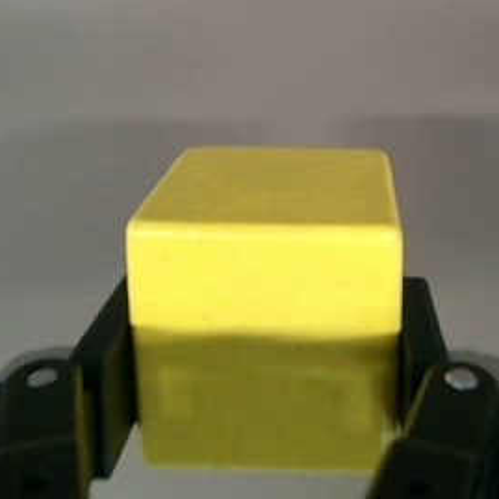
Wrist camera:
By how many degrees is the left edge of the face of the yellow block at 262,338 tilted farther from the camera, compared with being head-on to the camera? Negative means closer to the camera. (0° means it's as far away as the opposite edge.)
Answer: 7
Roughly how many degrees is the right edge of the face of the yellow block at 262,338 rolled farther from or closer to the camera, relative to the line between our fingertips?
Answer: Closer by 2°.
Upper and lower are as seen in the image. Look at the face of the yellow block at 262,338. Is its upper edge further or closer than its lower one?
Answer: Closer.
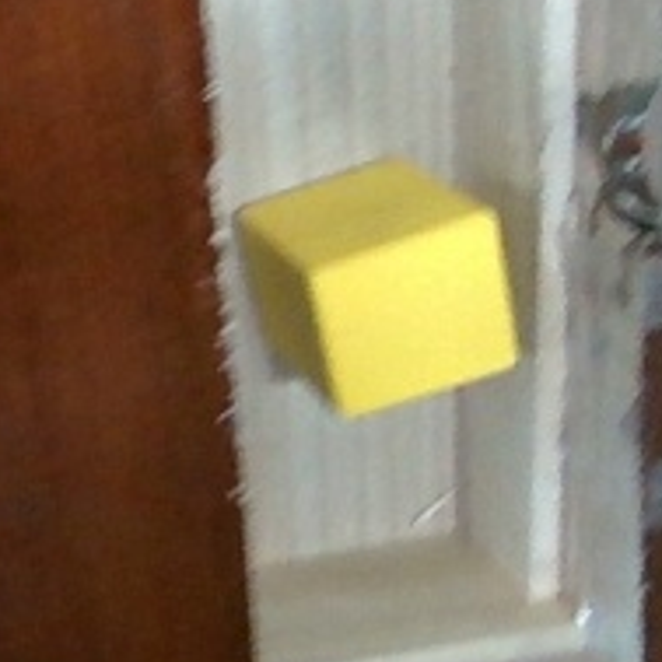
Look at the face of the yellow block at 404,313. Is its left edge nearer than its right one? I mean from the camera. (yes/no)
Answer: Yes.
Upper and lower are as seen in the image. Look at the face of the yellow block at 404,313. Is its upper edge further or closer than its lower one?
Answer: Closer.
